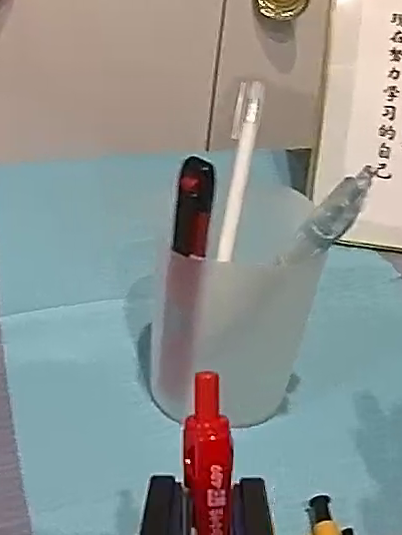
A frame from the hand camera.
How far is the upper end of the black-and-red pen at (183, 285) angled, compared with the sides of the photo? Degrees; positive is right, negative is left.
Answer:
7
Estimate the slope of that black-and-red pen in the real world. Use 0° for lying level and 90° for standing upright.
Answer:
88 degrees
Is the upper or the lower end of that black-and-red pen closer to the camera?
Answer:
The upper end
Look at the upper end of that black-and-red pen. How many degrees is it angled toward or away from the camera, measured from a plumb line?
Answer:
Toward the camera by 2 degrees
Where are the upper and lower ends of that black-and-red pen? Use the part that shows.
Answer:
(200, 157) and (168, 414)
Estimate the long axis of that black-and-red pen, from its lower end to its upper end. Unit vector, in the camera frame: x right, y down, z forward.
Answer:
x=0.11, y=-0.78, z=-0.61
